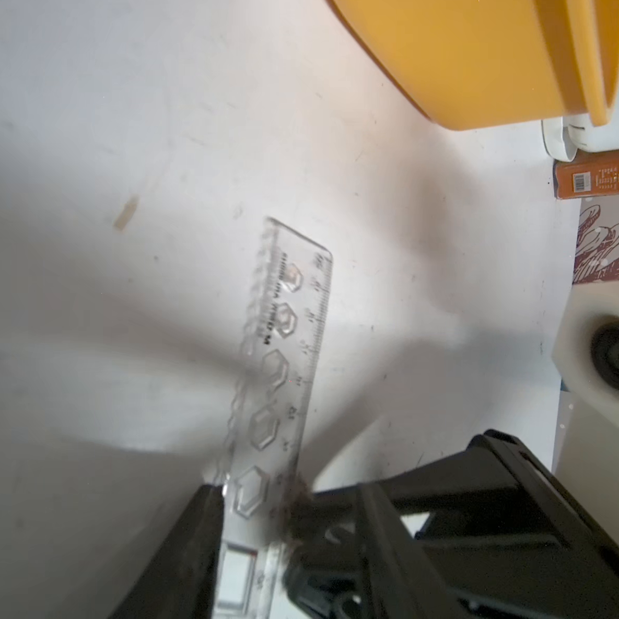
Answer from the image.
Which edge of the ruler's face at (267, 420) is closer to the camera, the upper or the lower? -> Upper
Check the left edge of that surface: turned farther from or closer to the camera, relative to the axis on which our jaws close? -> Closer
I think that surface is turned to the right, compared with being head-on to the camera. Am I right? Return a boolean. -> True
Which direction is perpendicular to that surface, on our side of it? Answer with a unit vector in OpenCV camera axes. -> (0.73, 0.11, -0.67)
